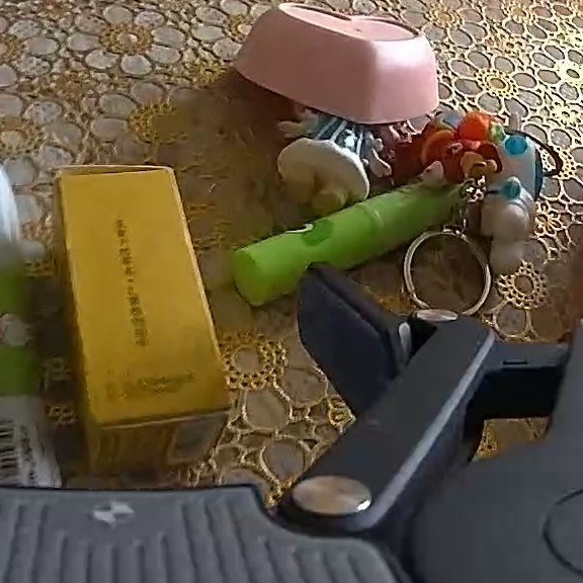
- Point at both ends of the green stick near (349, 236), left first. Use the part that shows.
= (232, 281) and (464, 187)
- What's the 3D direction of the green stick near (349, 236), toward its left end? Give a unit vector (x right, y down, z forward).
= x=-0.84, y=0.33, z=-0.44
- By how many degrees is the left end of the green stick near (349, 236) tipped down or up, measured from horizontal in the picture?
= down by 22 deg
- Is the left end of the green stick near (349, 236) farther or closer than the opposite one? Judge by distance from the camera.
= closer
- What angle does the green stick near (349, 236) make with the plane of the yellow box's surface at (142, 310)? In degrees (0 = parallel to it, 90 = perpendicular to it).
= 2 deg
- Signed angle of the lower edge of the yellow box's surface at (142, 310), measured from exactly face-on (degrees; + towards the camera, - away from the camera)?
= 32
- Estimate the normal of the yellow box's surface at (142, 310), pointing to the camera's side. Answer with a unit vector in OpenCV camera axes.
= x=0.25, y=-0.55, z=-0.80
